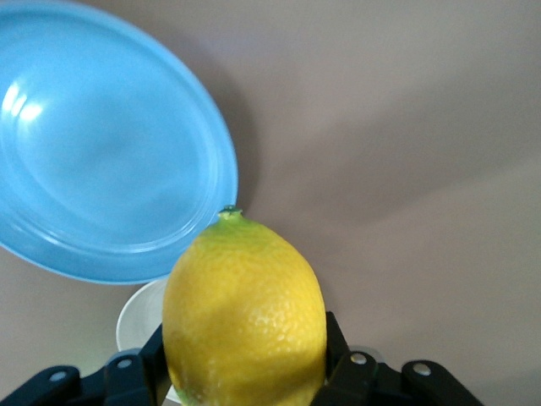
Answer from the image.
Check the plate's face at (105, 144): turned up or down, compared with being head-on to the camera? Down.
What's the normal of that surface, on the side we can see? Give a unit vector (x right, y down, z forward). x=-0.04, y=0.52, z=-0.85
